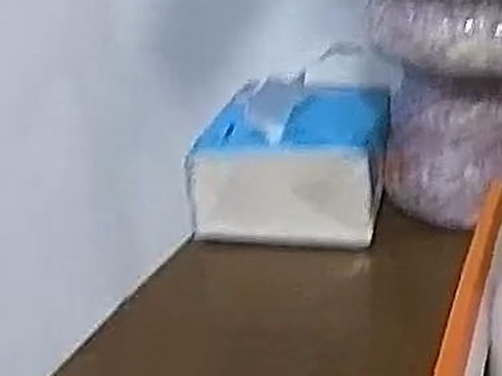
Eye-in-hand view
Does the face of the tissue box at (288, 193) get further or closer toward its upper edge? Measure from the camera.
Closer.

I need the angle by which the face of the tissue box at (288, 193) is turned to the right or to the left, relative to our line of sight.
10° left.

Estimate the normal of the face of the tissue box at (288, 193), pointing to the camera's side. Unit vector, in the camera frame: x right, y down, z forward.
(-0.20, 0.34, -0.92)

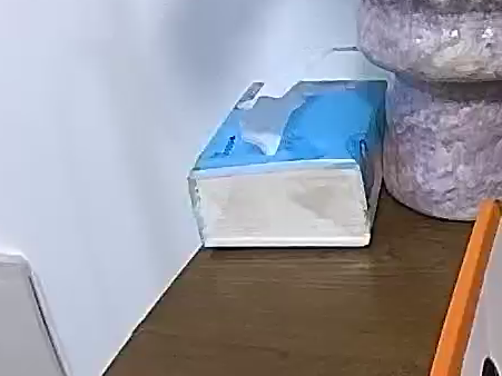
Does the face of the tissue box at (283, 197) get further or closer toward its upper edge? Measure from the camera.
Closer.

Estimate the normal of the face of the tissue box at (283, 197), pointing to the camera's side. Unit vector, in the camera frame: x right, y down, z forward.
(-0.23, 0.43, -0.87)

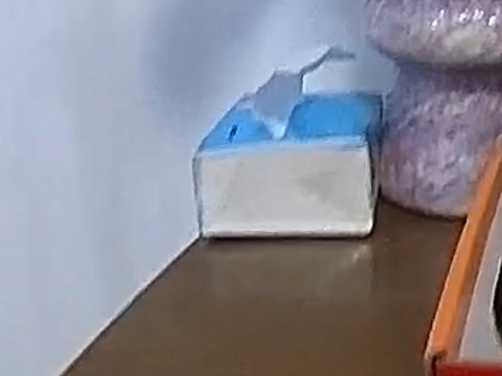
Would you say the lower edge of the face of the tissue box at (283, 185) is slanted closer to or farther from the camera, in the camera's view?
Farther.

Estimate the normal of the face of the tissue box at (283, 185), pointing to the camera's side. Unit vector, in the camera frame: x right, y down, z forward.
(-0.15, 0.28, -0.95)

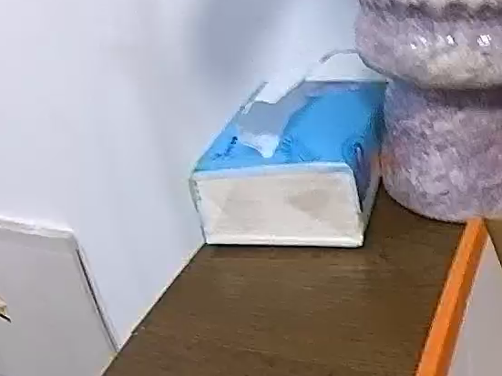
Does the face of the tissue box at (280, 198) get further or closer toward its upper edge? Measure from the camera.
Closer.

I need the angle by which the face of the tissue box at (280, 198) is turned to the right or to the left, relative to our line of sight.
17° left.

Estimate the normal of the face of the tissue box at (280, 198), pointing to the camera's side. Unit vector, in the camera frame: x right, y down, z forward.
(-0.29, 0.48, -0.82)

